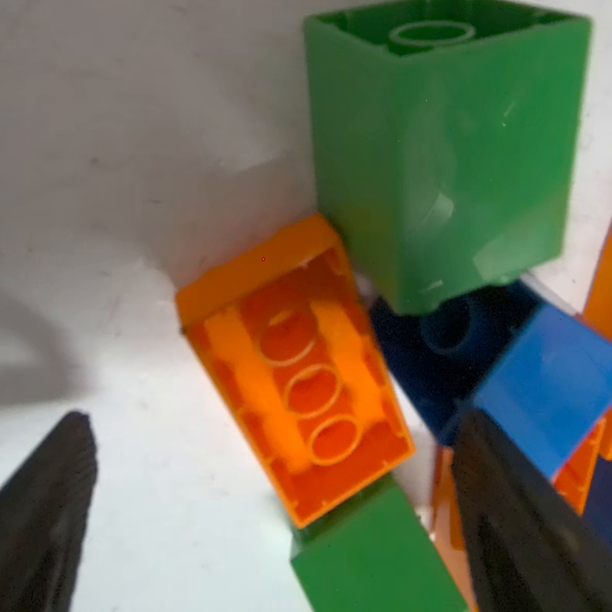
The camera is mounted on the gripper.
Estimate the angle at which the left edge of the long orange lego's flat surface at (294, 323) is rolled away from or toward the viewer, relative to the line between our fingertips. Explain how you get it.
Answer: Normal (right, down, forward): [0.41, 0.61, -0.68]
Line between the fingertips: [1.00, -0.02, 0.08]
Result: Toward the viewer by 20°.
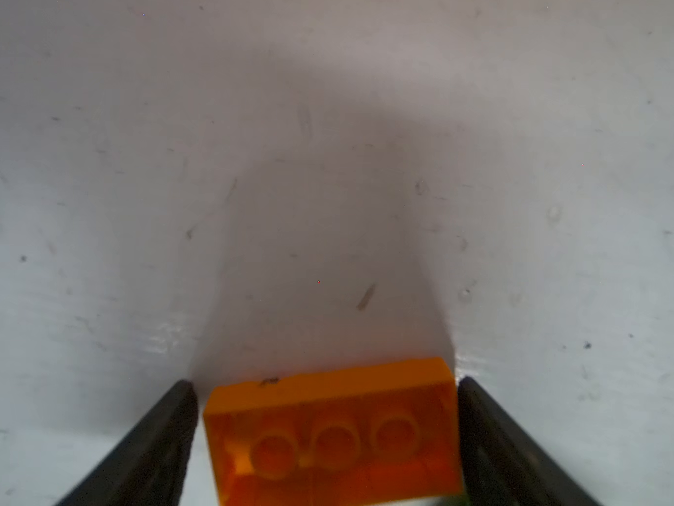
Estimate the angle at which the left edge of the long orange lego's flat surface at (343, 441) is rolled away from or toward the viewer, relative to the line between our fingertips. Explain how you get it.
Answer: Normal (right, down, forward): [0.07, 0.19, -0.98]
Line between the fingertips: [1.00, -0.01, 0.05]
Result: Toward the viewer by 1°.
